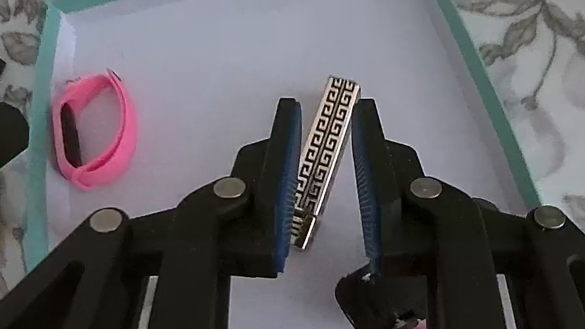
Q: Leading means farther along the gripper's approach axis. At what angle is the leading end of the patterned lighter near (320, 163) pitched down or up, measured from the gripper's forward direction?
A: Up by 38 degrees.
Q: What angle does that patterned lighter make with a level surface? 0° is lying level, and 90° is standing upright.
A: 1 degree.
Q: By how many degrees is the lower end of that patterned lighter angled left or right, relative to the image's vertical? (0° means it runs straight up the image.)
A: Left by 16 degrees.
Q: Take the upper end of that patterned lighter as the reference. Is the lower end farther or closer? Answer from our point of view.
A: Closer.
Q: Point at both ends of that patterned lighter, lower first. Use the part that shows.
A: (295, 247) and (344, 78)
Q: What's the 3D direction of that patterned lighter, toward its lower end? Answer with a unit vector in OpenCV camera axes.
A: x=-0.29, y=0.93, z=-0.22
